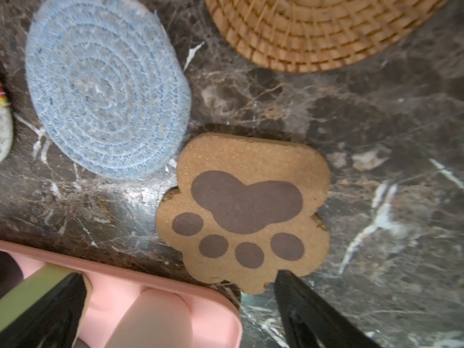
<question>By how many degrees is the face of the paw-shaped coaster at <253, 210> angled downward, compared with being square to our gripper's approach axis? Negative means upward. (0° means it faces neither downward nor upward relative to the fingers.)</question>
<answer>1</answer>
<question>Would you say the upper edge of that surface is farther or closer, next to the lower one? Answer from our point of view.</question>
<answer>closer</answer>
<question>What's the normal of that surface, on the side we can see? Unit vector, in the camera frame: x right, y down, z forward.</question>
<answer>[0.00, 0.46, -0.89]</answer>
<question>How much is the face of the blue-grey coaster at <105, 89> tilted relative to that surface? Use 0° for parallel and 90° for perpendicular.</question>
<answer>1 deg</answer>
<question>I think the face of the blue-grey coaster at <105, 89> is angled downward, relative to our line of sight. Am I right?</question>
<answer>yes</answer>
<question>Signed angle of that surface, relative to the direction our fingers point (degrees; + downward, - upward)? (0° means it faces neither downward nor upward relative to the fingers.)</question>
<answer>0</answer>
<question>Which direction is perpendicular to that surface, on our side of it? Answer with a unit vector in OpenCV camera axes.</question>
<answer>[0.01, 0.45, -0.89]</answer>
